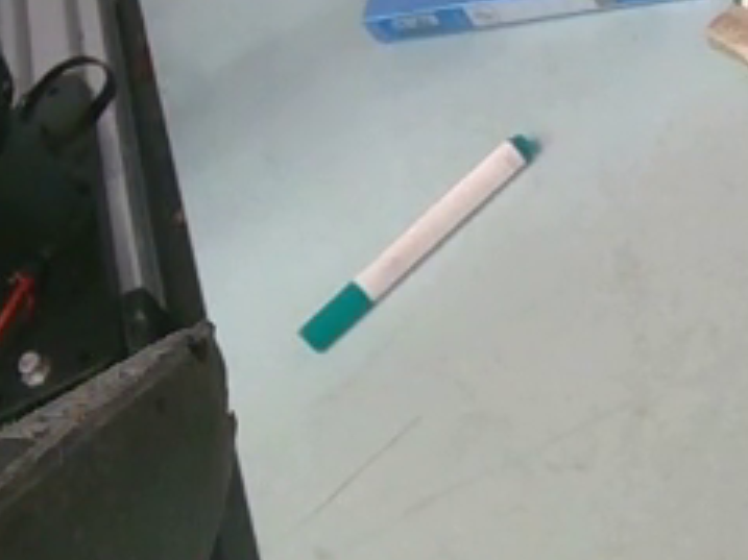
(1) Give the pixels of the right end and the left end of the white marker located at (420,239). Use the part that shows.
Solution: (530,139) and (308,342)
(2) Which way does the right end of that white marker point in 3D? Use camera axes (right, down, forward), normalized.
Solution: (0.73, -0.68, 0.09)
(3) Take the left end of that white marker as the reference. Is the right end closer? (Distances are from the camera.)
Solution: no
